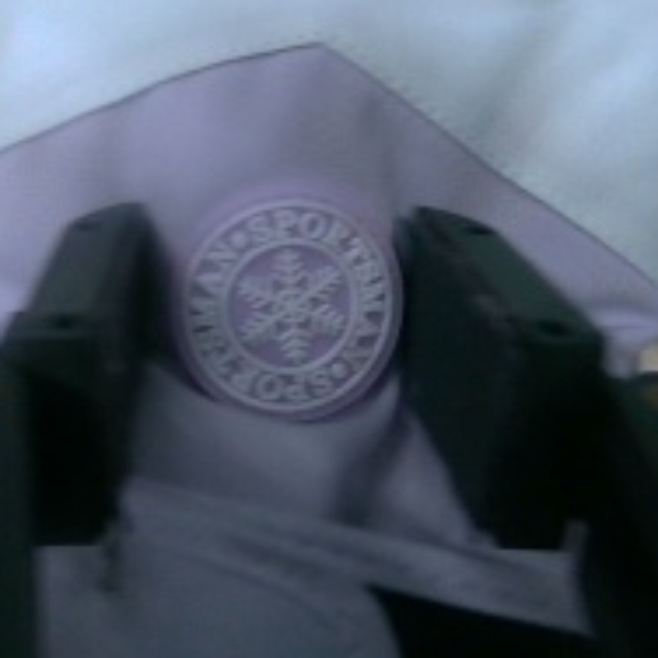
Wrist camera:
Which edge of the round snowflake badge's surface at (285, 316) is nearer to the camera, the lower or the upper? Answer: Upper
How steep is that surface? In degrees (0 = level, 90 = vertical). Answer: 28 degrees
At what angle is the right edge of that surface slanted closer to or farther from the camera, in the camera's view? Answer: Farther by 6 degrees
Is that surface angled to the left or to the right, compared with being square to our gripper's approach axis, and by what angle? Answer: Left by 1 degree
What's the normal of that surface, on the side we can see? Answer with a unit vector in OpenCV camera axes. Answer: x=0.16, y=0.21, z=-0.97
